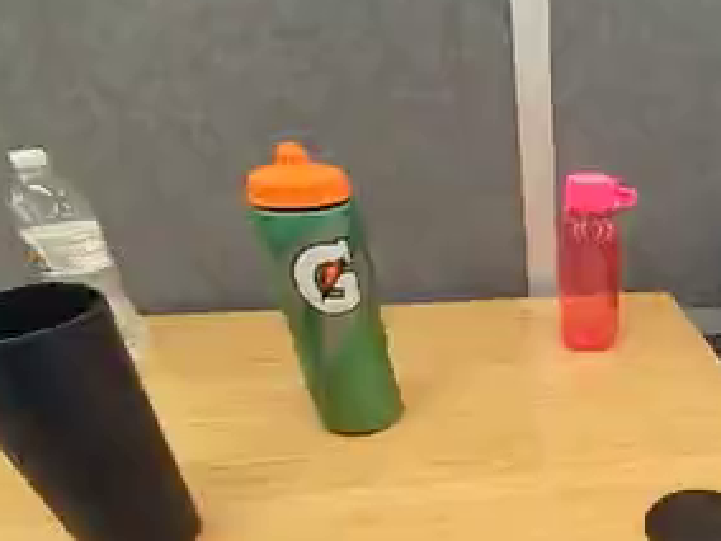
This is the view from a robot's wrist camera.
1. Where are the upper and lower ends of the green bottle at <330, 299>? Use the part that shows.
<288, 143> and <367, 432>
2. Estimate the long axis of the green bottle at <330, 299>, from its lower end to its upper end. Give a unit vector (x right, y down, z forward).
(-0.16, -0.95, -0.28)
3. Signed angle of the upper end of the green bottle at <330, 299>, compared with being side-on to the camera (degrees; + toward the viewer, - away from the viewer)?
19
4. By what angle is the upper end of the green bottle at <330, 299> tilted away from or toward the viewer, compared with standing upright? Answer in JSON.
{"direction": "away", "degrees": 1}
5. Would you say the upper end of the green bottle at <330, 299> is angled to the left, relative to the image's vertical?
Yes.
